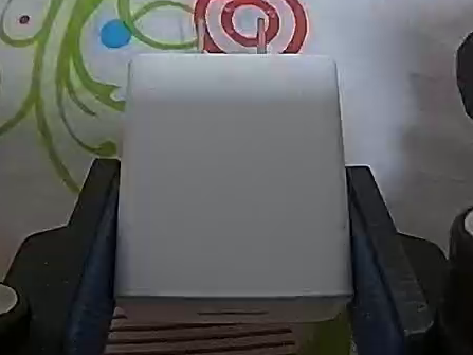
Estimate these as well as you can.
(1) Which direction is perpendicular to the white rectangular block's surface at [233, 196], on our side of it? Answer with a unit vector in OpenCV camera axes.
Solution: [0.05, -0.35, -0.94]
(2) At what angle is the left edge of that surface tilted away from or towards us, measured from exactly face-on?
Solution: towards by 3 degrees
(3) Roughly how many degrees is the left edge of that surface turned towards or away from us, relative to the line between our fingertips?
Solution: towards by 1 degree
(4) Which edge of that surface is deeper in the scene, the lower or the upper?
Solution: upper
